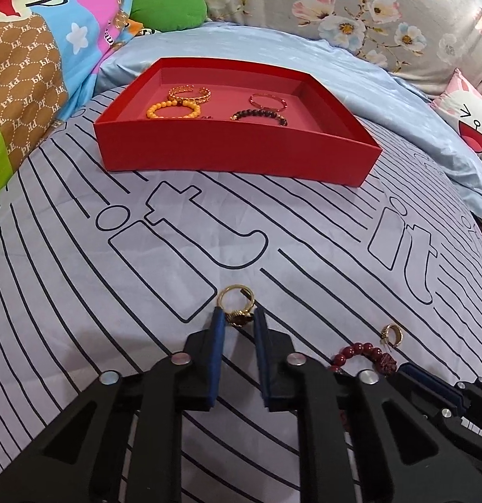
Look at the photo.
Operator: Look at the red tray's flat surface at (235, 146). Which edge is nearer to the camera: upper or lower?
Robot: upper
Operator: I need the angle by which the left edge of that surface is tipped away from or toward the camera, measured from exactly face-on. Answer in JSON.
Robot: {"direction": "toward", "degrees": 3}
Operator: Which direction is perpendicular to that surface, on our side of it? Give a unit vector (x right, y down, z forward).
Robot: x=0.06, y=0.86, z=-0.50
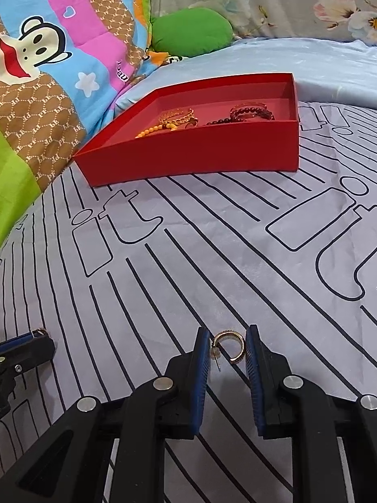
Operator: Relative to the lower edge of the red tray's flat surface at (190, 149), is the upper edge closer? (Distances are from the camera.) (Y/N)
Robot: Y
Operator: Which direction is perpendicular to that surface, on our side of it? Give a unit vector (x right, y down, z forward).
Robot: x=-0.26, y=0.80, z=-0.54
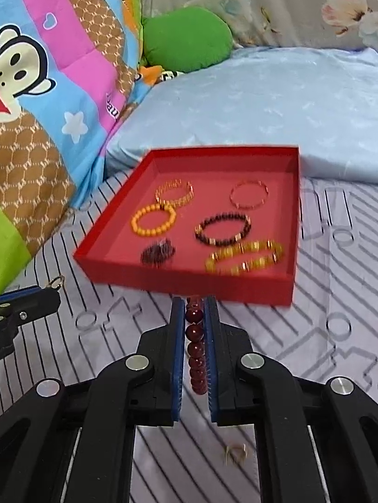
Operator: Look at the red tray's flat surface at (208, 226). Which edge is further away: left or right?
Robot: left
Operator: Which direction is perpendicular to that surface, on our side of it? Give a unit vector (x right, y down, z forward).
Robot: x=-0.21, y=-0.67, z=-0.71
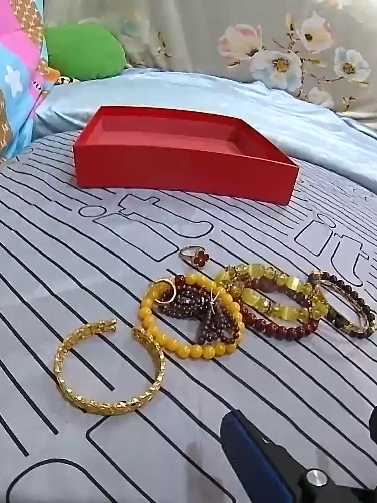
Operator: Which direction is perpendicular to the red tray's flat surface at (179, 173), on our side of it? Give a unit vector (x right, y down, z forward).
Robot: x=0.09, y=0.62, z=-0.78
